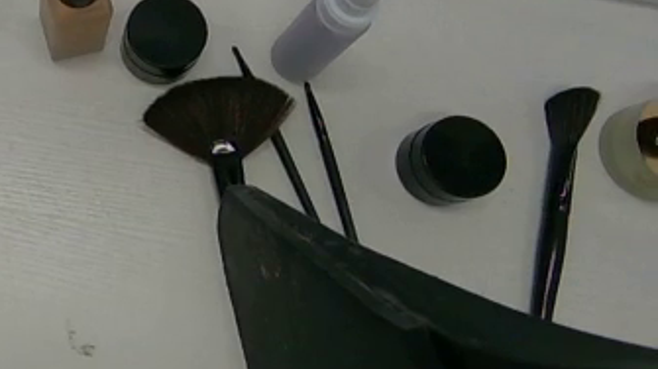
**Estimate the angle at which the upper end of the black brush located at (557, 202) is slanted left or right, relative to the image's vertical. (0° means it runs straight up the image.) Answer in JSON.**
{"direction": "right", "degrees": 8}

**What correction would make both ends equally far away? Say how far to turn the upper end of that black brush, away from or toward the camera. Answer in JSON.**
{"turn": "toward", "degrees": 11}

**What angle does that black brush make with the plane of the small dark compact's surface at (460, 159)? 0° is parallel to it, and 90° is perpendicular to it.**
3°.

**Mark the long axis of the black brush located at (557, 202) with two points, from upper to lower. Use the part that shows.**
(572, 86) and (541, 319)

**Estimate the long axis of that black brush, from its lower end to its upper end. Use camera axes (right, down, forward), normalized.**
(0.19, -0.97, 0.17)

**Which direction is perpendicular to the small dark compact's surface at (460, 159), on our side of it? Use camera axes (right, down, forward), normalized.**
(0.33, -0.15, -0.93)

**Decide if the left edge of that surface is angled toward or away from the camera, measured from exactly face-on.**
Toward.

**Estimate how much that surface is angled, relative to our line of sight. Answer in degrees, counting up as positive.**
12

